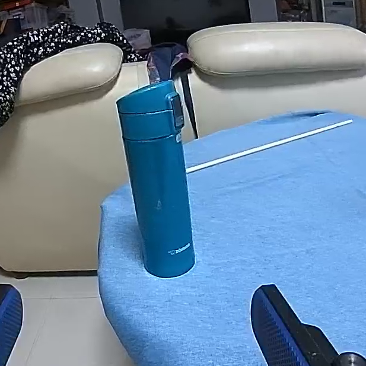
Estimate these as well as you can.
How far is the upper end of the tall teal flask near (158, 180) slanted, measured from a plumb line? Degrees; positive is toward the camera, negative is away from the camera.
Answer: 1
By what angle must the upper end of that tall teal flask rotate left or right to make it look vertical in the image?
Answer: Turn it right by 8°.
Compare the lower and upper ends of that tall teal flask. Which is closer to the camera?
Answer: The upper end.
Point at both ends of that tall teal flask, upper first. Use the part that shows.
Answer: (144, 83) and (171, 277)
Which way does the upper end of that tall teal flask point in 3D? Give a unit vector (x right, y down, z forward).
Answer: (-0.09, -0.89, -0.45)
